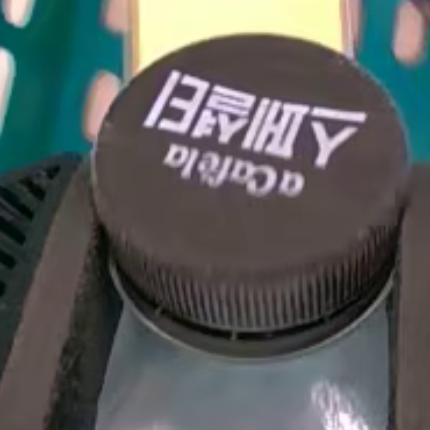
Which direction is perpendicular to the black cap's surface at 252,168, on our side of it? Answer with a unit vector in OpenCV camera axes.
[-0.08, -0.48, -0.87]
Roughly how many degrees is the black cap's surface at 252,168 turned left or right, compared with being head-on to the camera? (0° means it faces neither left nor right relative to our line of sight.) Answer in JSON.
{"direction": "left", "degrees": 3}
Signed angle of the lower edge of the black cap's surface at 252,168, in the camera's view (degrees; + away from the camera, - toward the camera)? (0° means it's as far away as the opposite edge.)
-32
